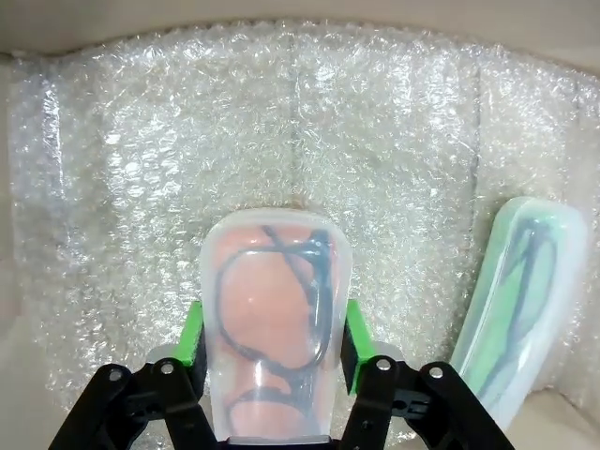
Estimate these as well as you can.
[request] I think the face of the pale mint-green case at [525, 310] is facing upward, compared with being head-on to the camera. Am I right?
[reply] No
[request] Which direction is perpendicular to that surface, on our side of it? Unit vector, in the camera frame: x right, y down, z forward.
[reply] x=0.06, y=0.21, z=-0.98
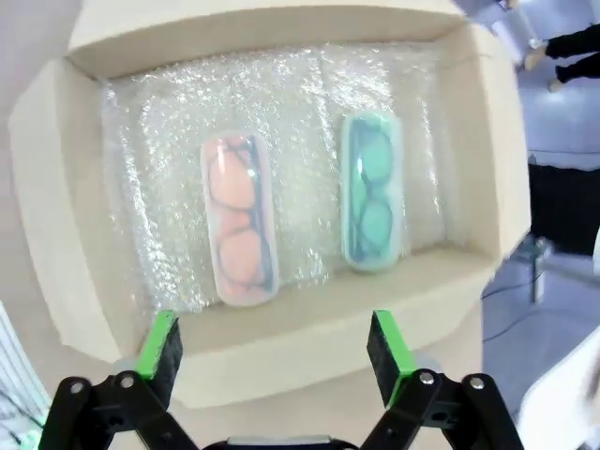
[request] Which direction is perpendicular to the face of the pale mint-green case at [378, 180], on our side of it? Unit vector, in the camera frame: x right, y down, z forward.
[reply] x=0.23, y=0.12, z=-0.97
